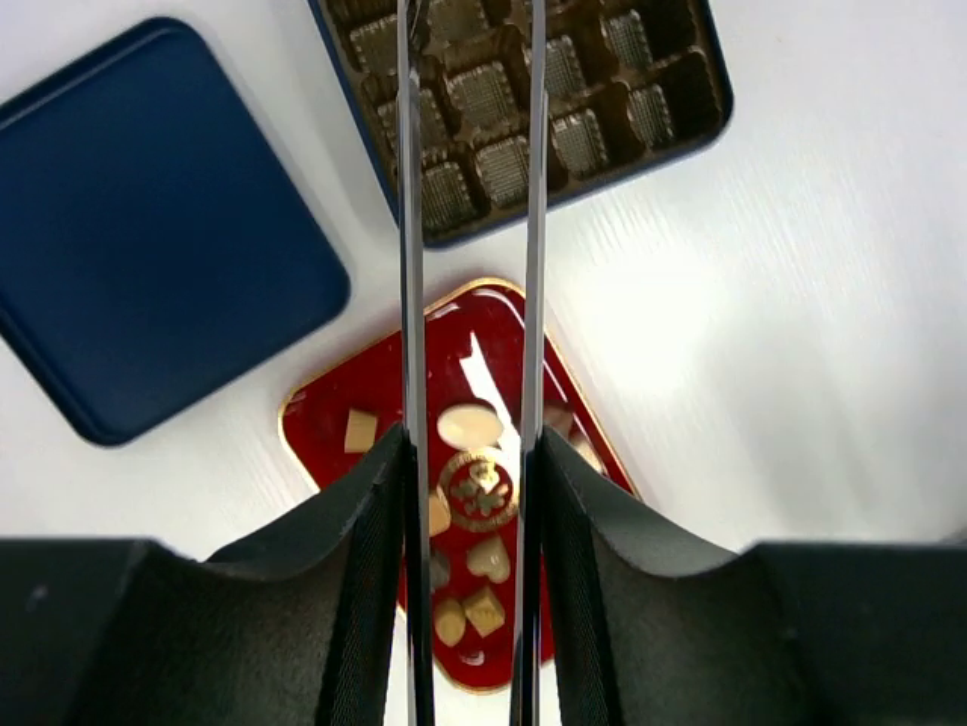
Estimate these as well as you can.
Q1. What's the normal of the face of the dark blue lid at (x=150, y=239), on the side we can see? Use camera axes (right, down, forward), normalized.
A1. (0.08, 0.17, -0.98)

